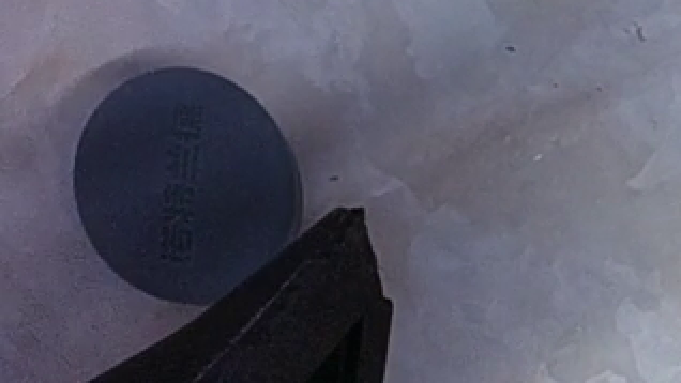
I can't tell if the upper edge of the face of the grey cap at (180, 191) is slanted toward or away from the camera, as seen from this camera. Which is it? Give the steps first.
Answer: Normal (right, down, forward): x=-0.01, y=-0.14, z=-0.99
Result: Away from the camera.
